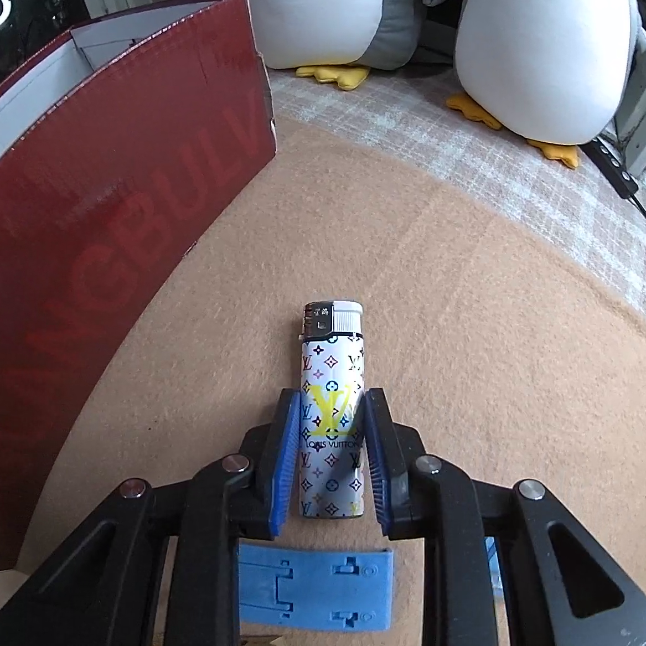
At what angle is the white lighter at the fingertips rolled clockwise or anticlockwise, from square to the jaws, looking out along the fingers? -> 2 degrees clockwise
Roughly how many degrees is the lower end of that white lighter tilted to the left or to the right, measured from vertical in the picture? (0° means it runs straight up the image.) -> 2 degrees to the left
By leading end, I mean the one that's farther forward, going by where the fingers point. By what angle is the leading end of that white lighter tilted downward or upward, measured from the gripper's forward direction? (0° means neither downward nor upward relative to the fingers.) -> 57 degrees upward
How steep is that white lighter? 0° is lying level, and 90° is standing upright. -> 5 degrees
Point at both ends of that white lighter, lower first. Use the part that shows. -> (327, 518) and (334, 300)
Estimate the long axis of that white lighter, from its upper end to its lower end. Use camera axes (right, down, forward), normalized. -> [-0.04, 0.96, -0.28]
